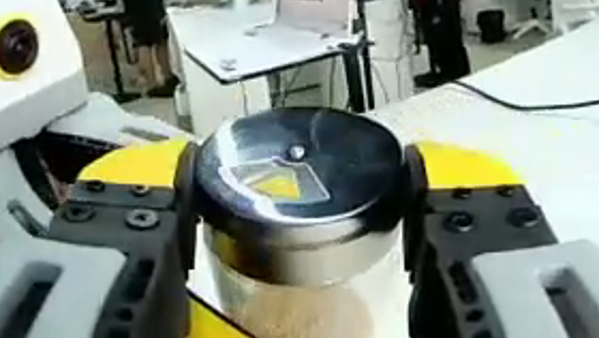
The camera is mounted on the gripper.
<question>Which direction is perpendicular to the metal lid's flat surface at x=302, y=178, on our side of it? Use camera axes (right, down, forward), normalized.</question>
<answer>[-0.01, -0.72, -0.69]</answer>
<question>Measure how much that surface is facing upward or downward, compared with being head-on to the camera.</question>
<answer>45 degrees upward.</answer>
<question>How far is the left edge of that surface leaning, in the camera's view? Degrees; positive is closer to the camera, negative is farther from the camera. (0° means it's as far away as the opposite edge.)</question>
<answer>-1</answer>
